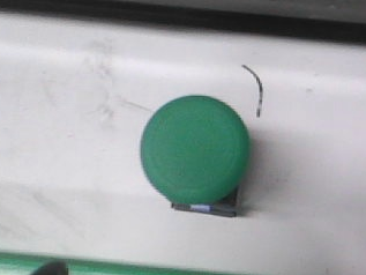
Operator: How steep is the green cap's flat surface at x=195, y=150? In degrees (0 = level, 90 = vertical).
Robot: 6°
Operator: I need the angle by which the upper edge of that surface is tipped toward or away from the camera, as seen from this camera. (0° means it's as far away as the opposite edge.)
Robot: away by 8°
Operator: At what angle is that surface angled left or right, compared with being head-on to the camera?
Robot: left by 7°
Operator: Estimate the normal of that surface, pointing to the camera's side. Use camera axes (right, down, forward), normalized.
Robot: [-0.14, -0.17, -0.98]
